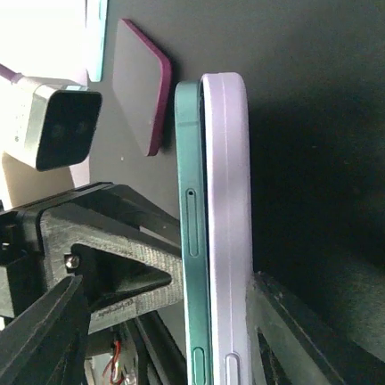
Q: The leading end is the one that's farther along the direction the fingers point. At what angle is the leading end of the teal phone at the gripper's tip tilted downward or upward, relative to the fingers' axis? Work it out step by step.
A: Ends: upper (187, 81); lower (201, 384)
Axis, lower to upper (right, down, forward): (-0.05, -1.00, -0.08)
Fingers: (-0.07, -0.49, 0.87)
Result: 65° up
